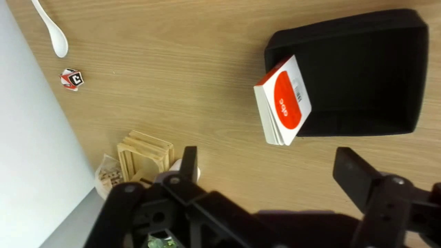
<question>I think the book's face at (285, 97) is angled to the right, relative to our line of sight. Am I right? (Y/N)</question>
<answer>Y</answer>
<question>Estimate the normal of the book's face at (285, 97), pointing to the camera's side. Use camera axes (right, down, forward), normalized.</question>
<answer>x=0.73, y=-0.06, z=-0.68</answer>
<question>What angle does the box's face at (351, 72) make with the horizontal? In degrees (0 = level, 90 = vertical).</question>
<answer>1 degree</answer>
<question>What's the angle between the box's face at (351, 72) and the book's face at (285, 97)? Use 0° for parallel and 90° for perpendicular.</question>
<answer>76 degrees</answer>
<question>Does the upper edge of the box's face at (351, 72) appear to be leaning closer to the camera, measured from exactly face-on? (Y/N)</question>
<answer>Y</answer>
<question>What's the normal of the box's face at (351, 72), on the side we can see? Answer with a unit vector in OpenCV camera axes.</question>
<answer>x=-0.35, y=0.54, z=-0.76</answer>
